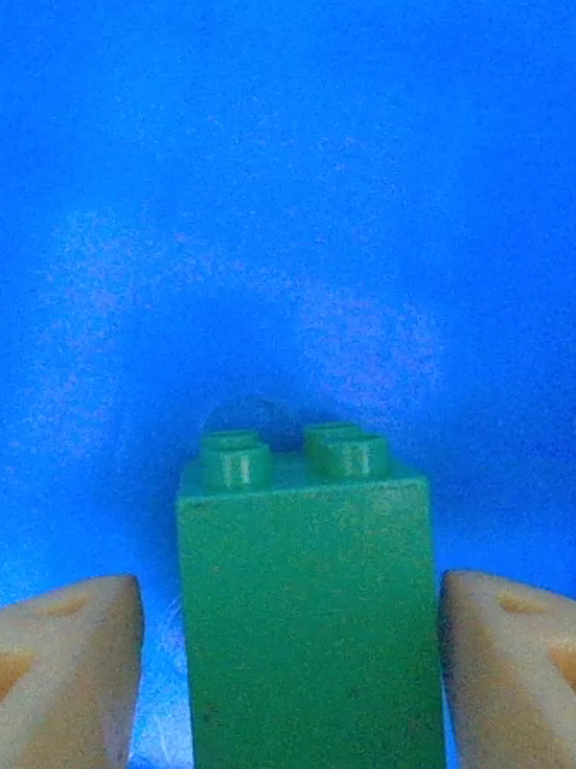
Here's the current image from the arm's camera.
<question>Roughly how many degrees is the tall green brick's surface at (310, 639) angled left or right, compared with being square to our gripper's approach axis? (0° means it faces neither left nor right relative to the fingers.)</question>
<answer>4 deg right</answer>
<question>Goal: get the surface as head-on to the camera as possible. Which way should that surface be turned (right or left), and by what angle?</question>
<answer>turn it 6 deg left</answer>
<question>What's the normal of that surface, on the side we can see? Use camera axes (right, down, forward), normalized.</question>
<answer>[0.06, 0.03, -1.00]</answer>
